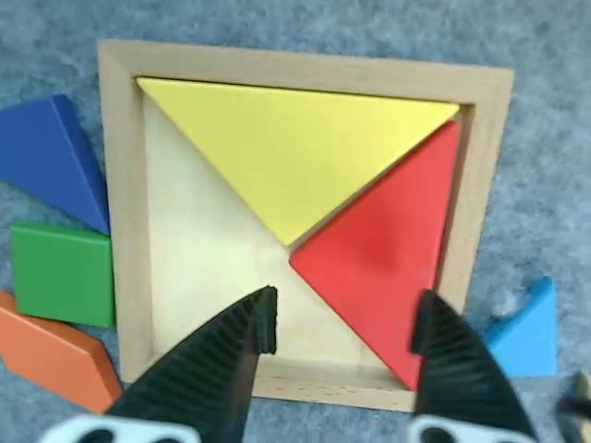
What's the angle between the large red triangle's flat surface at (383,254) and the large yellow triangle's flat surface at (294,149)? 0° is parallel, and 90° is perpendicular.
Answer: 1°
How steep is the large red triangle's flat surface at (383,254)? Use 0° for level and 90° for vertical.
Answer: 0°
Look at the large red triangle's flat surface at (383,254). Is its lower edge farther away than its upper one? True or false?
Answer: true
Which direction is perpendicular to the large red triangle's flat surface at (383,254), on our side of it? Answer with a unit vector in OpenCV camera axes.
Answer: x=-0.08, y=0.31, z=-0.95
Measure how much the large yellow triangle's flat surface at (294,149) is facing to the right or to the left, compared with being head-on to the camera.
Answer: 5° to the left
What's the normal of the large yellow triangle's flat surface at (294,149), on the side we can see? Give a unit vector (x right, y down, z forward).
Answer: x=-0.08, y=0.30, z=-0.95
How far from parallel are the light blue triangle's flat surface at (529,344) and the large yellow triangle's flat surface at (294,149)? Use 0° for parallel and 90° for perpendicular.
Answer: 7°
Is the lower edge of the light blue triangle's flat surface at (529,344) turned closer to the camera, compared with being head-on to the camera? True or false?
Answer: false
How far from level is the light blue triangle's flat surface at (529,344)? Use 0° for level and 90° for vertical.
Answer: 7°
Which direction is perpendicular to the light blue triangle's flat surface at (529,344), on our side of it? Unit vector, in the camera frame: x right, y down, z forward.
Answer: x=-0.15, y=0.21, z=-0.97
